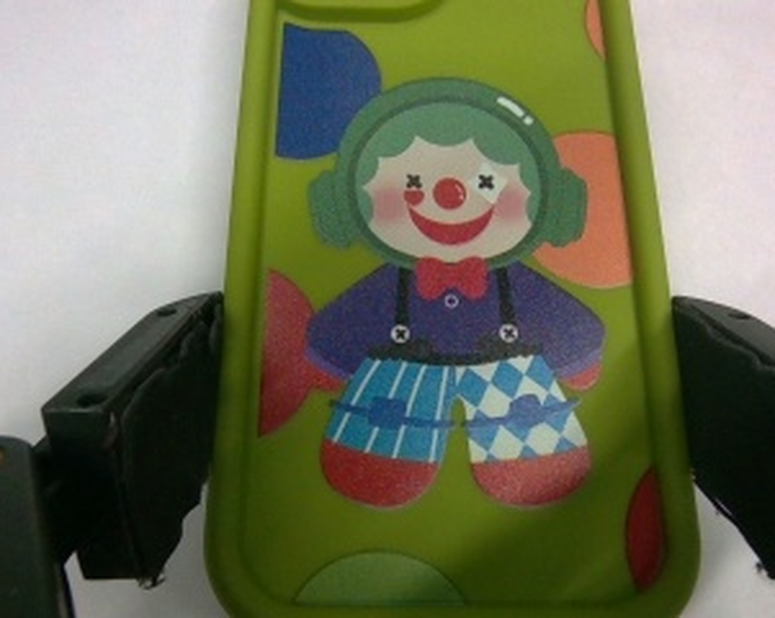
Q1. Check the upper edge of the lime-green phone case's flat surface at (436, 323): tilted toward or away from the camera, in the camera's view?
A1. away from the camera

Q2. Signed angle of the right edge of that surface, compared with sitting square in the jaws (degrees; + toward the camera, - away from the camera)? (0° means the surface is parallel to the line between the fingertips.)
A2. 0

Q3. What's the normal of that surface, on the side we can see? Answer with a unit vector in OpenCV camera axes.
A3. [-0.01, -0.27, -0.96]

